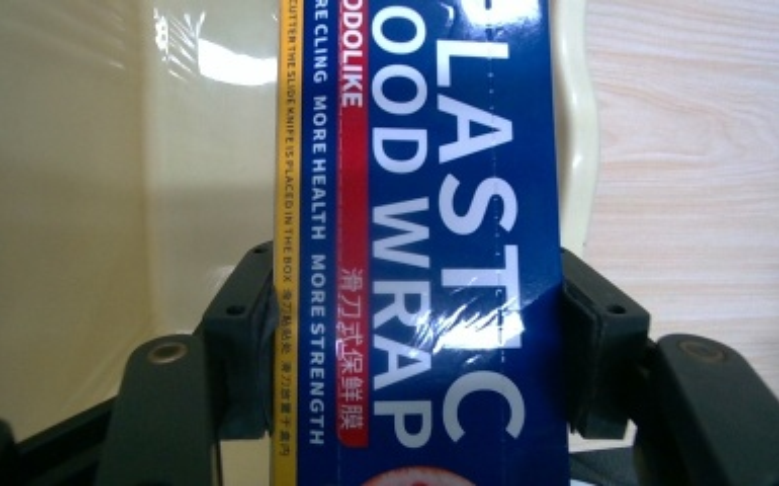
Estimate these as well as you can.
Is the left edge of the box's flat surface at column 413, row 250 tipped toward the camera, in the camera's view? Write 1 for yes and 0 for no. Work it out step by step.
Normal (right, down, forward): (0.11, -0.14, -0.98)
Result: 1
